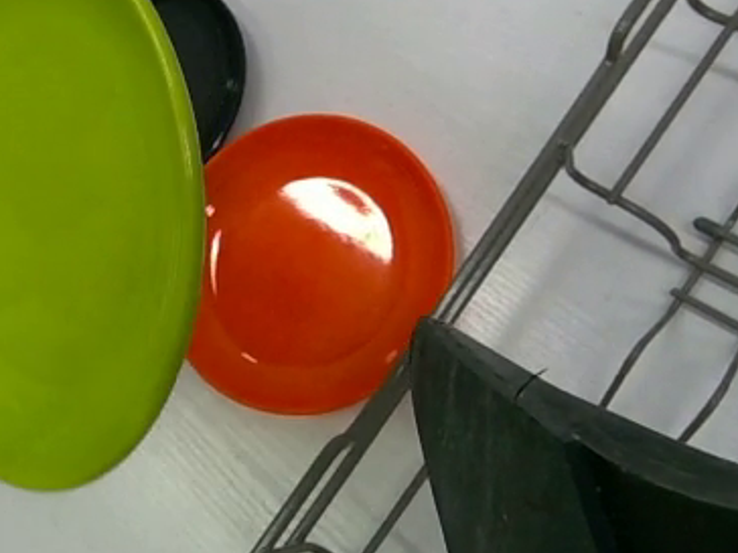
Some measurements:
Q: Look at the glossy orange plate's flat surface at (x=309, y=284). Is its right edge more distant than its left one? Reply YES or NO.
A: NO
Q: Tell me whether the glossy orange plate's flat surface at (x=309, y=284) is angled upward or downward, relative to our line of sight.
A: Up.
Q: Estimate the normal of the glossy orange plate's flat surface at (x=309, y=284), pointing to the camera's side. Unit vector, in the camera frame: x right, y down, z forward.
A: x=-0.27, y=-0.22, z=-0.94
